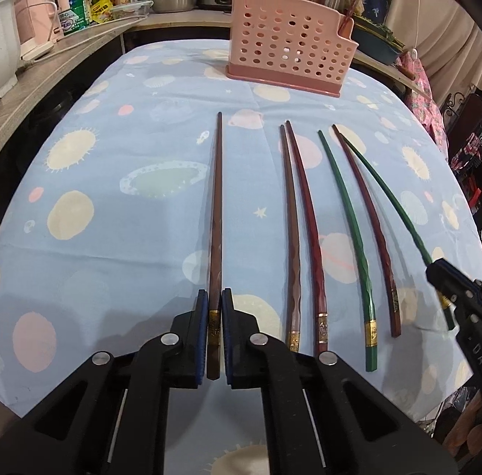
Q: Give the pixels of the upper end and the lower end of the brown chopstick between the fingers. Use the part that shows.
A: (219,112) and (212,379)
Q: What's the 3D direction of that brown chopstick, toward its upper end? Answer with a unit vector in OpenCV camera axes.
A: [-0.03, -0.88, 0.48]
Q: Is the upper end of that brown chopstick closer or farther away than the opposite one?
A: Farther away
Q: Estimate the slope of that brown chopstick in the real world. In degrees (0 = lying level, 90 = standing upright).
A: 3°
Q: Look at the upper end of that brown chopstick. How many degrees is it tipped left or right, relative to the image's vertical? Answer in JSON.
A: {"direction": "right", "degrees": 1}
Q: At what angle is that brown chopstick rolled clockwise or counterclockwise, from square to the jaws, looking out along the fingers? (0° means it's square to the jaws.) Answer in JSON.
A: {"direction": "clockwise", "degrees": 2}
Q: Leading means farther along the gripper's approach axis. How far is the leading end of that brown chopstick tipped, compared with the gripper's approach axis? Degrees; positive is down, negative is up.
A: -46
